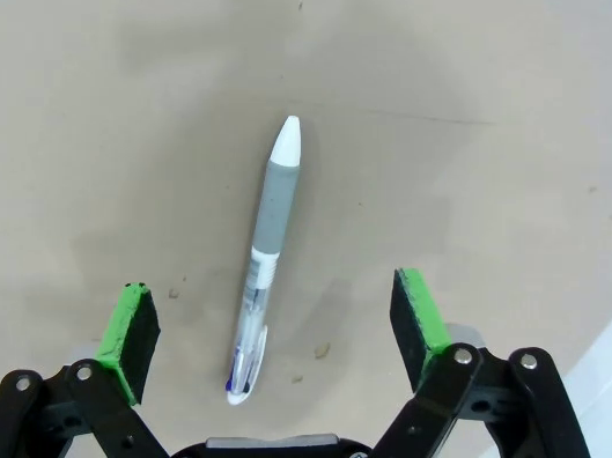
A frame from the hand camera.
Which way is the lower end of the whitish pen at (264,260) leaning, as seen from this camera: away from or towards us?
Away.

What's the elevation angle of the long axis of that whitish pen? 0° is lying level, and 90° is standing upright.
0°.

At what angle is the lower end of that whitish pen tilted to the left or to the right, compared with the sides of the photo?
11° left.

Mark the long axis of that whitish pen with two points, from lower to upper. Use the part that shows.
(236,405) and (292,115)

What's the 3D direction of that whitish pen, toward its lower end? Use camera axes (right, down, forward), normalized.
[-0.20, 0.86, 0.46]

